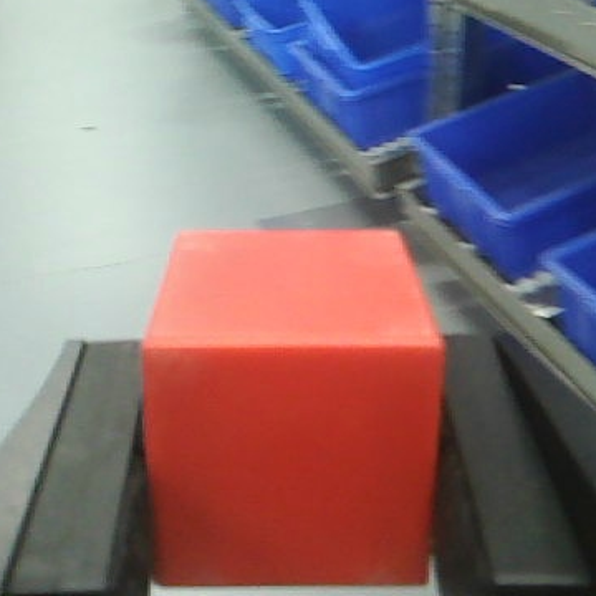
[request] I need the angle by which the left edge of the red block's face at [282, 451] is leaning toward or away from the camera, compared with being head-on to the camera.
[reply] Toward by 3 deg.
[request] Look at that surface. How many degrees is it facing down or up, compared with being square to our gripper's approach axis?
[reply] Up by 2 deg.
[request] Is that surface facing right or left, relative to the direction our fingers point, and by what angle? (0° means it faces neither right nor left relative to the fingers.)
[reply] Right by 2 deg.
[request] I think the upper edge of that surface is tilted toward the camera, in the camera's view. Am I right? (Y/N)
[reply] Y
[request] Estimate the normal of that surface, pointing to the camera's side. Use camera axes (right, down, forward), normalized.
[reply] (0.06, 0.47, -0.88)
